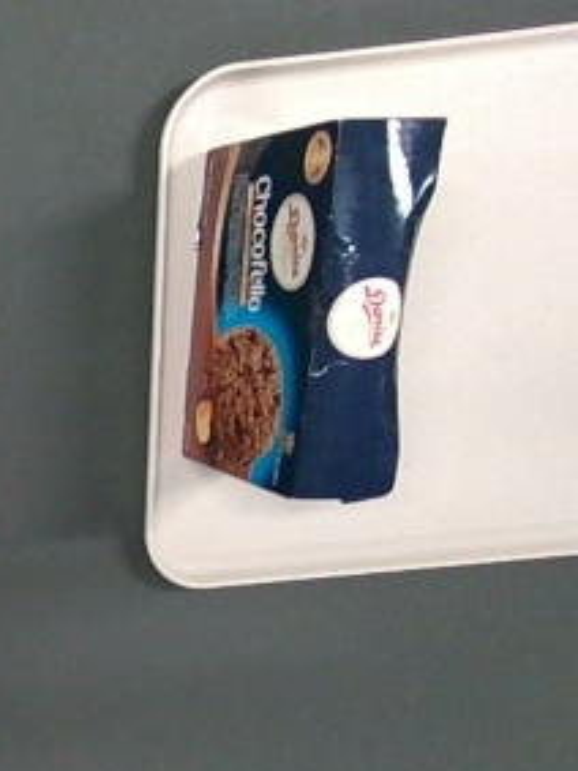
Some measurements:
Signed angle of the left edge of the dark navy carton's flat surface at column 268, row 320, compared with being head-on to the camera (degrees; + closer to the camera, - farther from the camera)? -61
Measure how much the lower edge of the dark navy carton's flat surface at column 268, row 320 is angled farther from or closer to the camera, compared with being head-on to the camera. 0°
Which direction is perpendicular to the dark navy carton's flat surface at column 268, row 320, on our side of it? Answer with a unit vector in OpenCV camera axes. x=-0.86, y=0.02, z=-0.50
